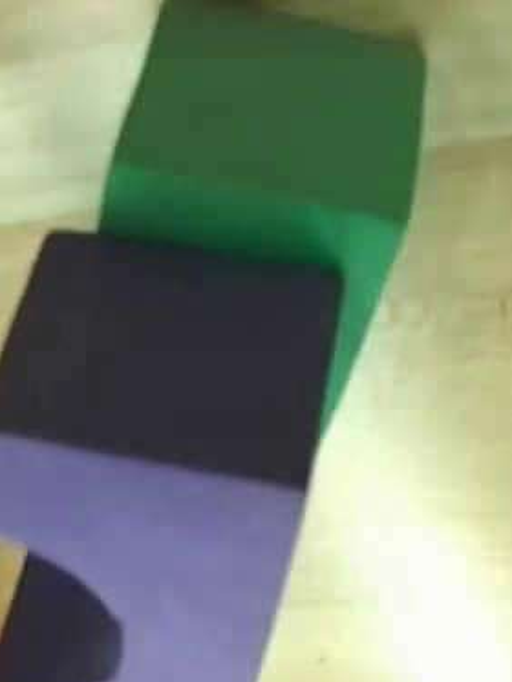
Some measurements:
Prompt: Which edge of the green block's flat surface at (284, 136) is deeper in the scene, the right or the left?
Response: right

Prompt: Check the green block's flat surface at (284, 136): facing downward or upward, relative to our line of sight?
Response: up

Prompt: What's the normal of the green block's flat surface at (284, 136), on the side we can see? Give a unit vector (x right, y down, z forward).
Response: (0.17, -0.74, -0.65)

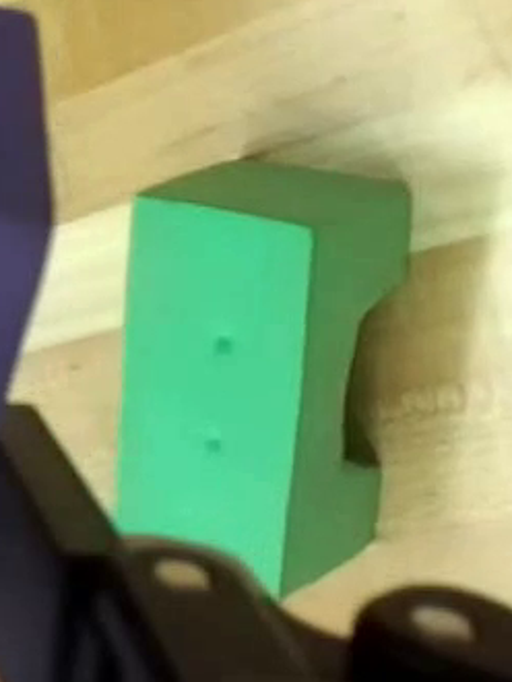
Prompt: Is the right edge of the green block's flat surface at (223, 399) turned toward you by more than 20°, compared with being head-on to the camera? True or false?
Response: true

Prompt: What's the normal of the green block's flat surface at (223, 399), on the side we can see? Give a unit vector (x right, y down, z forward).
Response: (-0.46, 0.26, -0.85)

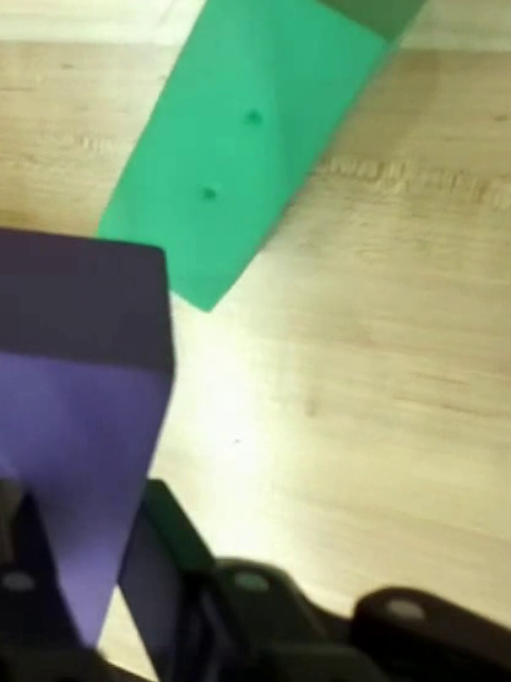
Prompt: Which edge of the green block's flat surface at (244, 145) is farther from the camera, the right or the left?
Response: left

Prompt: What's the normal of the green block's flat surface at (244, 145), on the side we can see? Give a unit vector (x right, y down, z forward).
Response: (-0.29, 0.51, -0.81)

